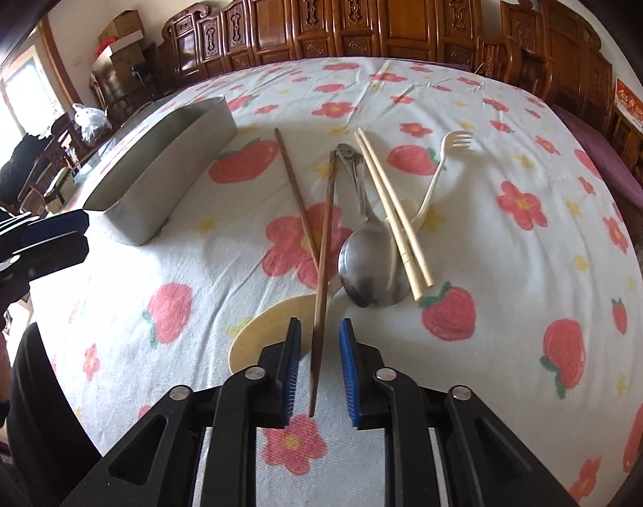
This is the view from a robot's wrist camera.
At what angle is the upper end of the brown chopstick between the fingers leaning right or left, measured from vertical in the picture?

5° right

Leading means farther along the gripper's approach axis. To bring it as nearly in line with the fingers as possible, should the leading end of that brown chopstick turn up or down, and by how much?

Turn it 41° down

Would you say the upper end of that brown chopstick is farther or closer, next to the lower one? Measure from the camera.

Farther

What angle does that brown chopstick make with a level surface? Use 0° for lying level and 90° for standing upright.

4°

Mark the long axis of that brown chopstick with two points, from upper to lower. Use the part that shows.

(333, 150) and (311, 417)

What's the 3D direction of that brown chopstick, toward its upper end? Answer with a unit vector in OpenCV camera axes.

(0.08, -0.79, 0.60)

